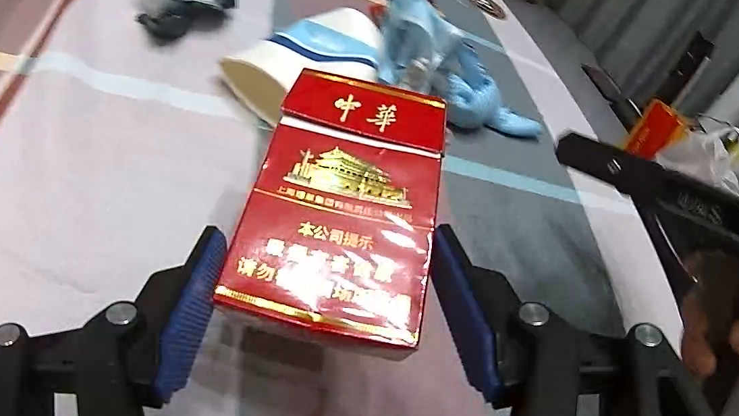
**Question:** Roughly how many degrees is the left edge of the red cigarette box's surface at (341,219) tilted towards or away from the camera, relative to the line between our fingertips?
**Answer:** 1 deg towards.

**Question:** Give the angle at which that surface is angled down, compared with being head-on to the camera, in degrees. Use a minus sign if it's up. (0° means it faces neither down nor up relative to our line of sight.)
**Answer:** -27

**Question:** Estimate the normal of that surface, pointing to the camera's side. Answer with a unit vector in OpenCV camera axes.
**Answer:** (0.12, -0.47, -0.87)

